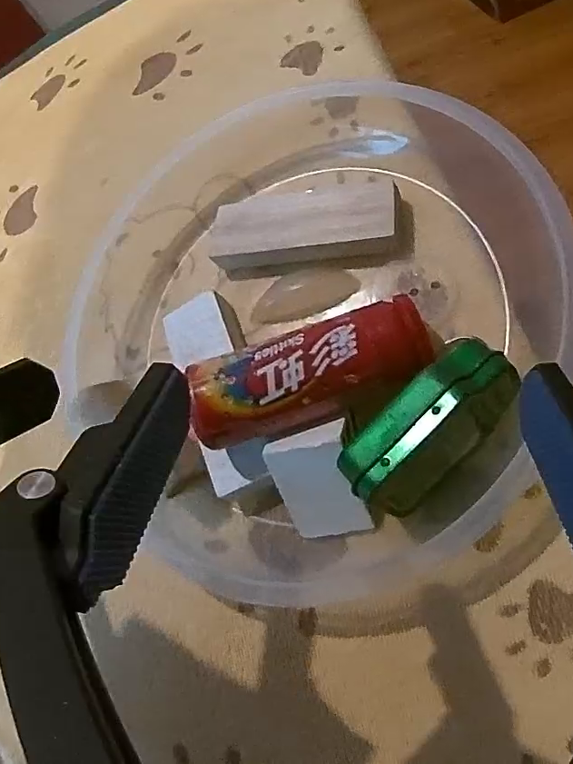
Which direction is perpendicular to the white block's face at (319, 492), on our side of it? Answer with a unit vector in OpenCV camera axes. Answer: (-0.25, 0.43, -0.87)
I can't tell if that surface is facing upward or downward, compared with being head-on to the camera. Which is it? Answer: Downward
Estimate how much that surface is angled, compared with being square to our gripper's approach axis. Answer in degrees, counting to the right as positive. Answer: -8
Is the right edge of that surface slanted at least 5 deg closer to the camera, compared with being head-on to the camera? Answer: Yep
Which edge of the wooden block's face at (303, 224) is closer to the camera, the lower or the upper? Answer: The lower edge
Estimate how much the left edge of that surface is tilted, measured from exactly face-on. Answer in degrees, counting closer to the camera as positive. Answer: -26
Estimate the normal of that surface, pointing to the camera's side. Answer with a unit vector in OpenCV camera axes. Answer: (-0.40, -0.29, -0.87)
